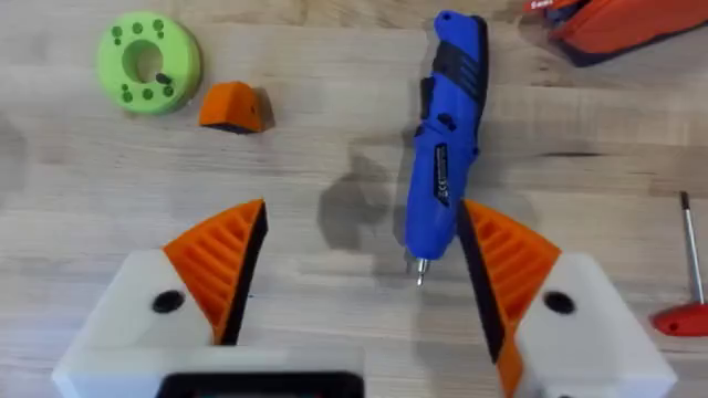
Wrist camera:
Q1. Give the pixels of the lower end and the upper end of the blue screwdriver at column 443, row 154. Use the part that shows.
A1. column 418, row 284 and column 469, row 12

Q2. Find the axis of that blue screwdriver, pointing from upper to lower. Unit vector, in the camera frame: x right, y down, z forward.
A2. [-0.17, 0.98, 0.06]

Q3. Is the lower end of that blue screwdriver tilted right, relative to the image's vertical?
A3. No.

